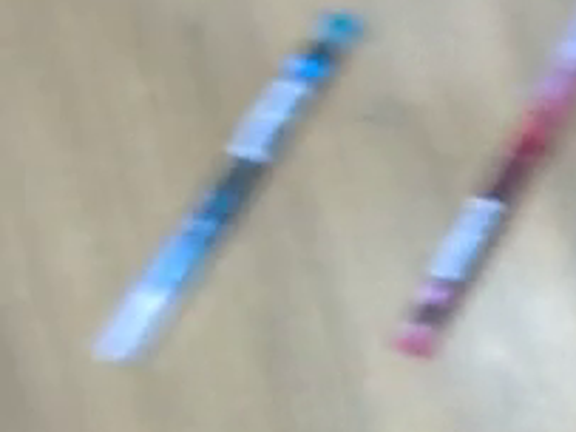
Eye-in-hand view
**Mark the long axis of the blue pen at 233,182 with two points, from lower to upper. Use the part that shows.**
111,364 and 348,13

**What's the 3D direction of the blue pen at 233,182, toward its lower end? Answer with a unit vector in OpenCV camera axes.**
x=-0.51, y=0.85, z=0.10

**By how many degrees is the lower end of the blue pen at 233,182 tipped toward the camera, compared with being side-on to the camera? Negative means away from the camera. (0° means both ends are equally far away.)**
-6

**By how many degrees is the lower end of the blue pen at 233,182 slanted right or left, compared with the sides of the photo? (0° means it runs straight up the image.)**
34 degrees left

